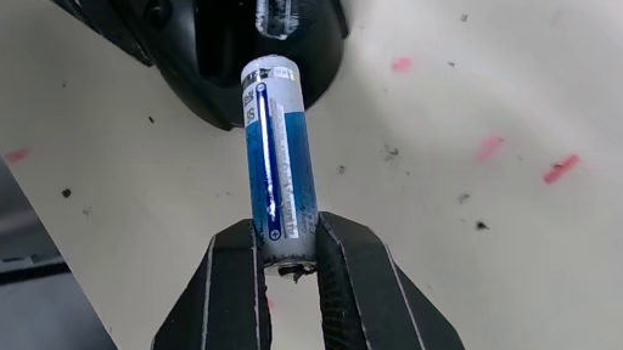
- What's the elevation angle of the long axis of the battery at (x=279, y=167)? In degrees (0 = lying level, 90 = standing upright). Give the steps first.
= Ends: upper (x=264, y=56); lower (x=295, y=275)
Axis, lower to upper (right, down, forward): [-0.15, -0.83, 0.54]
Up: [-0.03, -0.22, -0.98]
Result: 20 degrees
